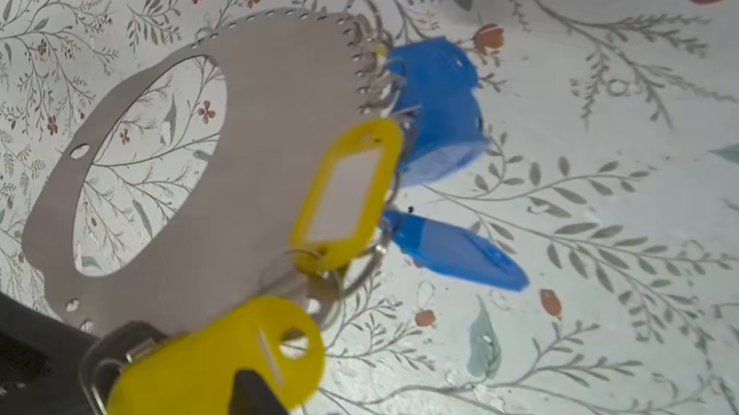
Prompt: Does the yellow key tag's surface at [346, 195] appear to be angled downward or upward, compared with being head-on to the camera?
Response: upward

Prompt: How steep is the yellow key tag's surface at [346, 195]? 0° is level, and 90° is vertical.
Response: 44°

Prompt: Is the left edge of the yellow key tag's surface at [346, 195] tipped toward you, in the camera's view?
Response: no

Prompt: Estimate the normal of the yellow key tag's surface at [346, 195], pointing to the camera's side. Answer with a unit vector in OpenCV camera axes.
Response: x=-0.42, y=-0.62, z=-0.67

